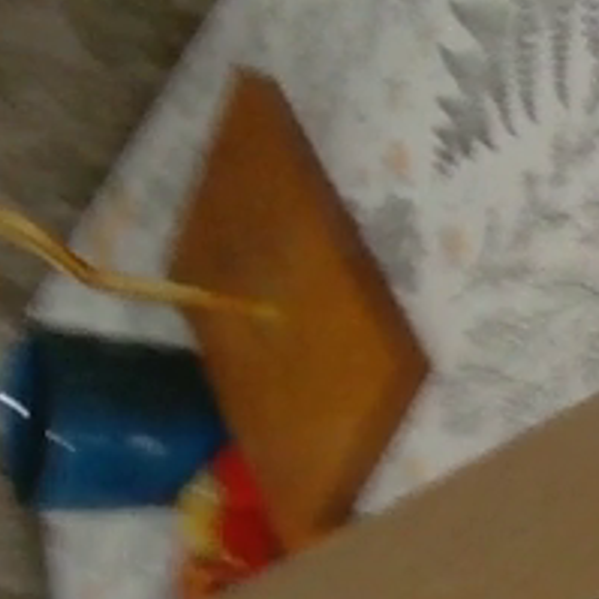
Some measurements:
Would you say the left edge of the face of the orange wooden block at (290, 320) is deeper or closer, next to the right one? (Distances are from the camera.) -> Deeper.
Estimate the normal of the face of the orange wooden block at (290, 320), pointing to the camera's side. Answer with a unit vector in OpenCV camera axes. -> [-0.89, -0.11, -0.44]
